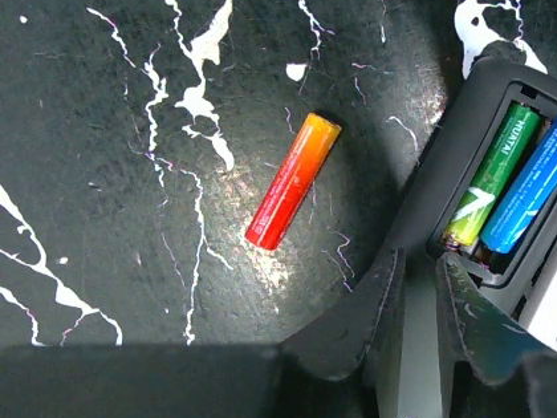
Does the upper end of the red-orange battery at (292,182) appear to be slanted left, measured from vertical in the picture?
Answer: no
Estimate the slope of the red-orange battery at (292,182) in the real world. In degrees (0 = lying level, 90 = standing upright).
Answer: 3°
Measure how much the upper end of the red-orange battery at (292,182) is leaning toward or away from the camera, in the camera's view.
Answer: 14° toward
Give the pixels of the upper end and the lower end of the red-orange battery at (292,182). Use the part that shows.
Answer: (325,119) and (259,246)
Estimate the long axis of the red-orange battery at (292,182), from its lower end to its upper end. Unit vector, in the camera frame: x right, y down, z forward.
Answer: x=0.43, y=-0.85, z=-0.29
